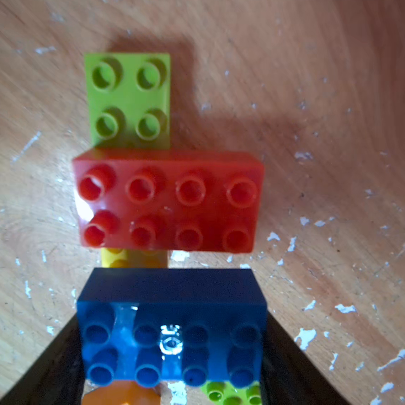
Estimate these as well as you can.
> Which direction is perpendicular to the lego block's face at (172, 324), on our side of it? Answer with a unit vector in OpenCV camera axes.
(0.11, 0.30, -0.95)
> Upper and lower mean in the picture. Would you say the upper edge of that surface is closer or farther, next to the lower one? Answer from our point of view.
Closer
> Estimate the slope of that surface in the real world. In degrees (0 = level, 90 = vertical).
6°
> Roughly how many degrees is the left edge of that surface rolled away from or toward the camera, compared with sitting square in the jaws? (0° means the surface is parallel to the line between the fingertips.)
0°
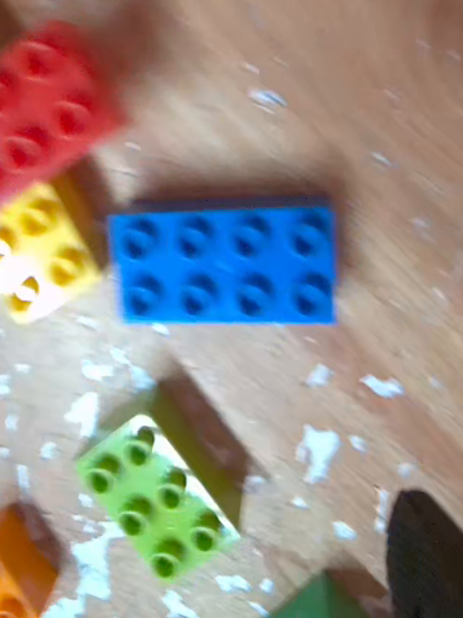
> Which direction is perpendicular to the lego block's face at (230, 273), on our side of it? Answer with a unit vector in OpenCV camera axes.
(-0.06, 0.25, -0.97)
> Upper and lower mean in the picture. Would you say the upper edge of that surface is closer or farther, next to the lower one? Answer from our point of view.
Closer
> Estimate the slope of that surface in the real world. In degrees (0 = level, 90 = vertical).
7°
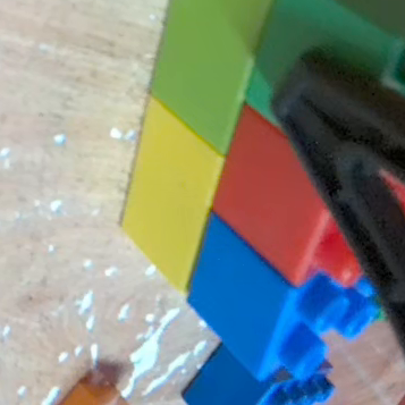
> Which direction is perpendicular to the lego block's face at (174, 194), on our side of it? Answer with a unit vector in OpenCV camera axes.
(-0.59, 0.51, -0.63)
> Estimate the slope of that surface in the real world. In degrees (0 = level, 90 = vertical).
85°
